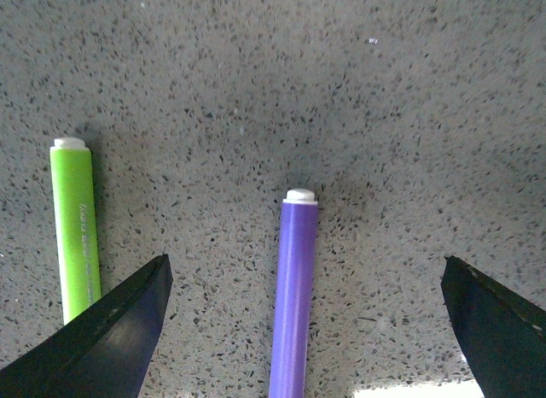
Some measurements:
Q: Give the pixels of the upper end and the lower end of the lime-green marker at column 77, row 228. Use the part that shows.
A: column 69, row 137 and column 85, row 319
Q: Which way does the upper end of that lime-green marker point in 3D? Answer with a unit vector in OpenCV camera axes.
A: [-0.07, -1.00, -0.03]
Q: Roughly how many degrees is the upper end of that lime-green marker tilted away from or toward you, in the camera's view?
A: 4° toward
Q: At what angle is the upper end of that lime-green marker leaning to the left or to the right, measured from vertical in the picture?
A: 5° left
